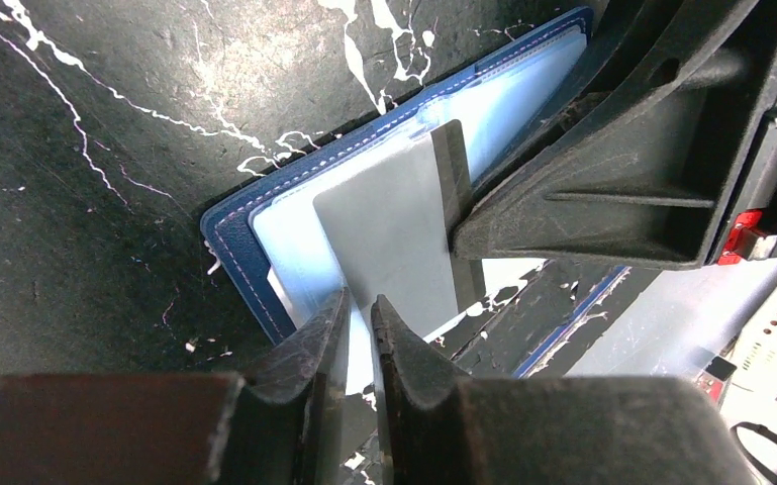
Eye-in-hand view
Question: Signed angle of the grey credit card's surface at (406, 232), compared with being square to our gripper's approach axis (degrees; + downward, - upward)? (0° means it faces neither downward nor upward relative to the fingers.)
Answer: -22

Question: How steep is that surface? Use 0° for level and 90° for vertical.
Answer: 4°.

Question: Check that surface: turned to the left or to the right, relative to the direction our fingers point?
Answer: Right.

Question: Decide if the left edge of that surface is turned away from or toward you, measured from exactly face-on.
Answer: Toward.

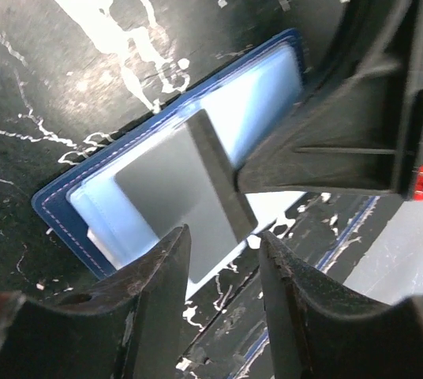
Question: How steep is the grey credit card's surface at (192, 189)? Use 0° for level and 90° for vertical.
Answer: 1°.

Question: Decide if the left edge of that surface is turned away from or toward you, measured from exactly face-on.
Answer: Toward.

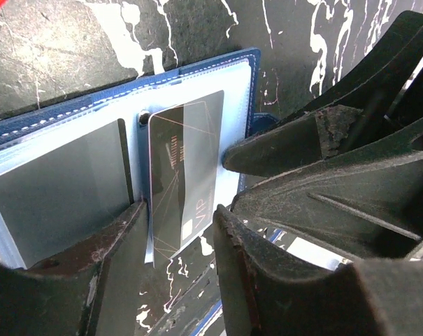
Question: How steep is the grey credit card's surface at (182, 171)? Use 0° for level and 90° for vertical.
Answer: 3°.

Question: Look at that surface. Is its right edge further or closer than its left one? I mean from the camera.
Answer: Further.

